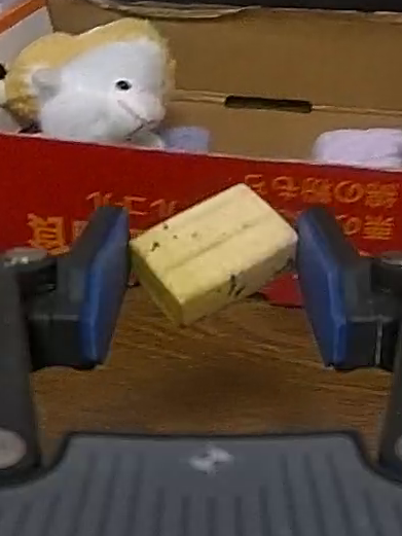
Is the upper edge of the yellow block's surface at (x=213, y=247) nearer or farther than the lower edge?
Farther
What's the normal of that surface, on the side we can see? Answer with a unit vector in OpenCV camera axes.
[0.01, -0.59, -0.81]
